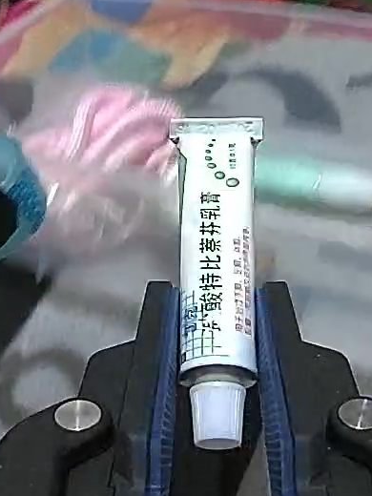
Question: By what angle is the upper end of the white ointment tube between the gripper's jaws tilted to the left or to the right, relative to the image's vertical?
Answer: 1 deg to the left

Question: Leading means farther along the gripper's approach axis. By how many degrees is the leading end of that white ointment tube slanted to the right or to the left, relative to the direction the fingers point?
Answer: 1 deg to the left

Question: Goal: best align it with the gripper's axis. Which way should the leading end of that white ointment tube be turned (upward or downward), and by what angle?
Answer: turn it 34 deg downward

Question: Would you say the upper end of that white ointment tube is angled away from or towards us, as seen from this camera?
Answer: away from us

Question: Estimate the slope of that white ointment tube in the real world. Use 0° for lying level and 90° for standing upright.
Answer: 14 deg

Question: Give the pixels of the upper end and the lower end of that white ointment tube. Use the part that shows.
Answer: <214, 118> and <221, 451>

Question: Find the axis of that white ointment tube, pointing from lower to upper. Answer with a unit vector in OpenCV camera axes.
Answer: x=0.01, y=-0.85, z=0.53

